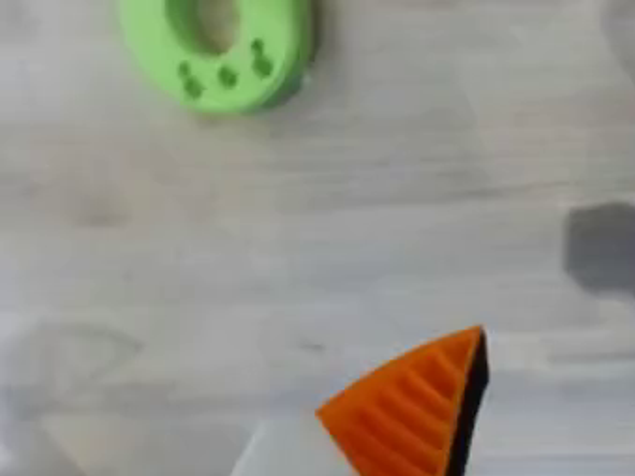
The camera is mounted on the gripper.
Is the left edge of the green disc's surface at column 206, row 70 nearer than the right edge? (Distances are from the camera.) no
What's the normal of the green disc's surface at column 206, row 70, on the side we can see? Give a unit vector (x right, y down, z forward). [-0.48, 0.21, -0.85]
